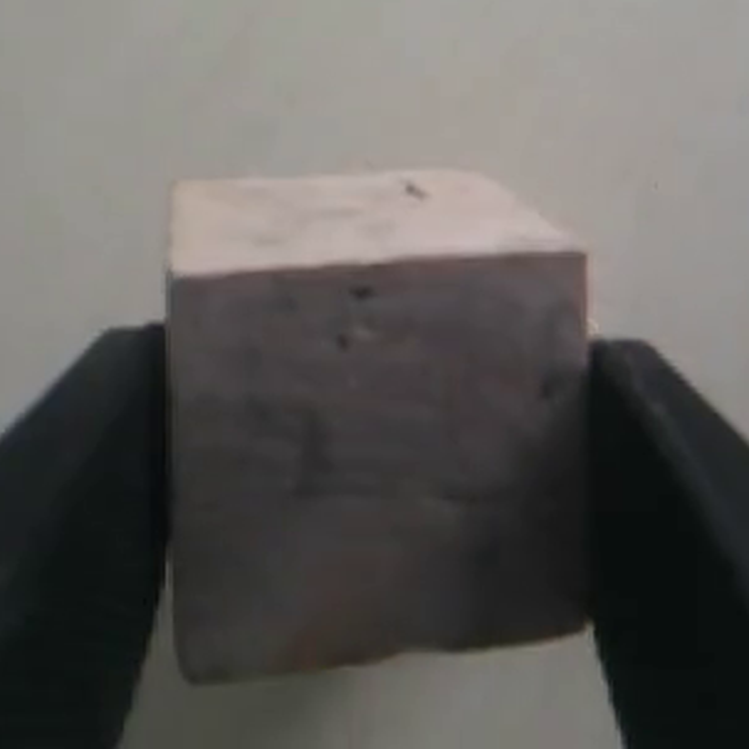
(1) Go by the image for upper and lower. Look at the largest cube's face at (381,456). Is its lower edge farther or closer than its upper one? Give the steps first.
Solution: Normal (right, down, forward): [0.12, 0.28, -0.95]
Result: farther
